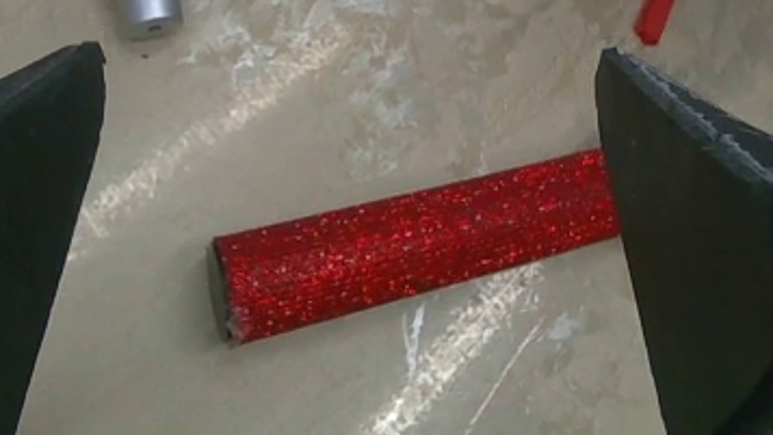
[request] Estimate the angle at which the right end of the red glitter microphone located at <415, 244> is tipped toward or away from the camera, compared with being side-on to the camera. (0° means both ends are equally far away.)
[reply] away from the camera by 23 degrees
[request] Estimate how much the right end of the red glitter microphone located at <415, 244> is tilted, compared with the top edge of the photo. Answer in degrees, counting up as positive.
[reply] 16
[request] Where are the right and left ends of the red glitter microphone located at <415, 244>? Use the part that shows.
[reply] <613, 188> and <212, 300>
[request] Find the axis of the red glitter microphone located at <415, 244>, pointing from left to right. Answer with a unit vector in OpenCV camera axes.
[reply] (0.91, -0.22, 0.35)
